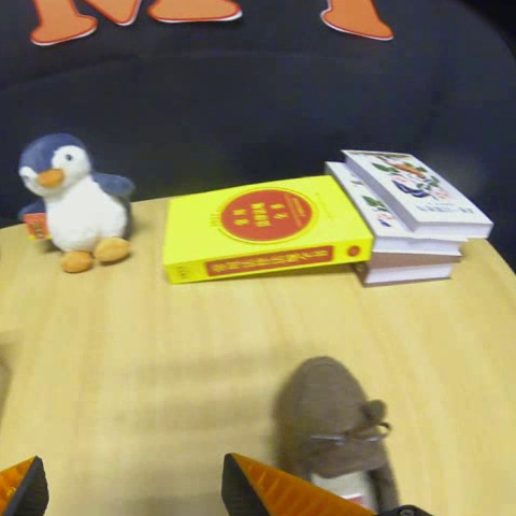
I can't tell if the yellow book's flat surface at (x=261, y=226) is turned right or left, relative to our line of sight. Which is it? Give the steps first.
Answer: Normal (right, down, forward): (-0.11, -0.72, -0.68)
Result: Left.
